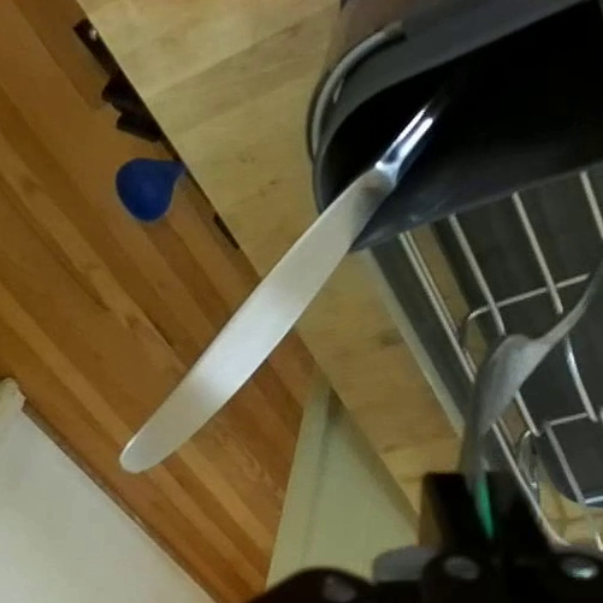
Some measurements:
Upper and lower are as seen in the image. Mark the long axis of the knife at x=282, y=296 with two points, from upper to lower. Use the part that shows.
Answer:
x=440, y=104 and x=134, y=477
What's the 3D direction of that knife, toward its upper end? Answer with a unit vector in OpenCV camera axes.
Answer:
x=0.62, y=-0.75, z=0.23
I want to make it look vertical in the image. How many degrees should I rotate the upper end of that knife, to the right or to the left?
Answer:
turn it to the left by 39 degrees
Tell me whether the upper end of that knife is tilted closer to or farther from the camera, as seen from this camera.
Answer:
farther from the camera
